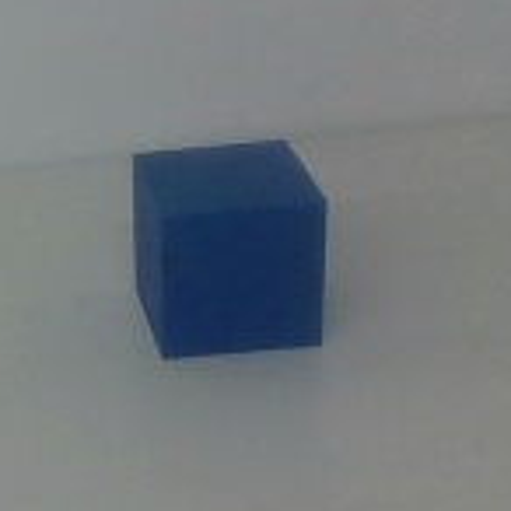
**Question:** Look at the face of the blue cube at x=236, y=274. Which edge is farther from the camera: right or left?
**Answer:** right

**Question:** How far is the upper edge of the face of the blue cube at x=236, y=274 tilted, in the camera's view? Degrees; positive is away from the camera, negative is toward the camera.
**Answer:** -29

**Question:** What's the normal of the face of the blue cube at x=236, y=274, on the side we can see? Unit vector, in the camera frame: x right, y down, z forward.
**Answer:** x=0.20, y=0.46, z=-0.87

